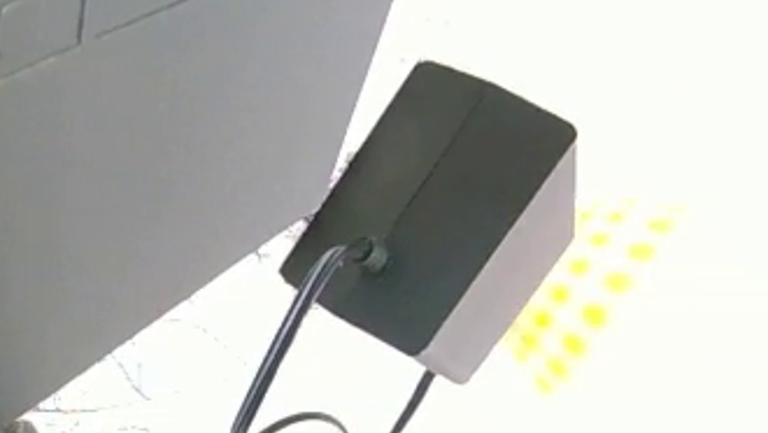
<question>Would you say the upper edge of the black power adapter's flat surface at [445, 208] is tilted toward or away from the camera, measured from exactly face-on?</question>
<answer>Away</answer>
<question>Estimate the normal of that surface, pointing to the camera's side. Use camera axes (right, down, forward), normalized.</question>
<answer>[-0.17, -0.22, -0.96]</answer>
